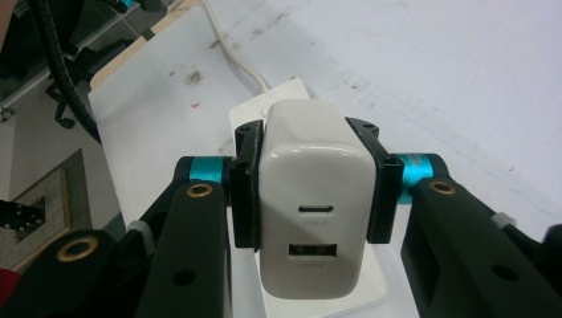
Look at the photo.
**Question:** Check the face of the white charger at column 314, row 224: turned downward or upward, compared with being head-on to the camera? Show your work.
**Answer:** Normal (right, down, forward): (-0.02, 0.35, -0.94)
Result: down

